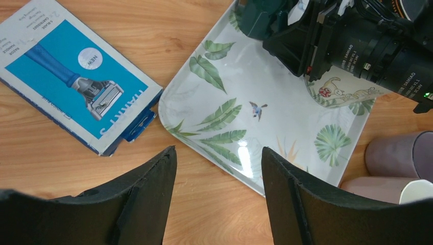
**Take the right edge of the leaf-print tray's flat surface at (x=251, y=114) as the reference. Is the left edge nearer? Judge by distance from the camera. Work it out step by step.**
Normal (right, down, forward): x=0.23, y=-0.15, z=-0.96
Result: yes

